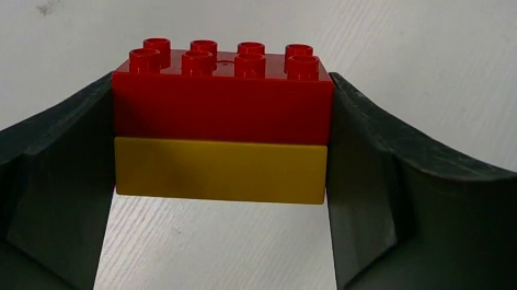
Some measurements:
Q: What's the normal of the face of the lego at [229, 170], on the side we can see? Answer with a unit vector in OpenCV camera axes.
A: (-0.02, 0.49, -0.87)
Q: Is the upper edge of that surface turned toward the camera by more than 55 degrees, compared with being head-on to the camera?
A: No
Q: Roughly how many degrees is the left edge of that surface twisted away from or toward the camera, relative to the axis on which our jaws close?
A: Away by 4 degrees
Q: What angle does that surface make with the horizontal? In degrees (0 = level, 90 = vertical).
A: 35 degrees
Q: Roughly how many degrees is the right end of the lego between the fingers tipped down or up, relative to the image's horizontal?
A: Down by 3 degrees
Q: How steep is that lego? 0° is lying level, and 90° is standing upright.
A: 5 degrees
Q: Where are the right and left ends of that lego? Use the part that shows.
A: [327, 177] and [111, 167]
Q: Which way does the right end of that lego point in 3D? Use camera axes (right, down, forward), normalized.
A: (1.00, 0.03, 0.00)
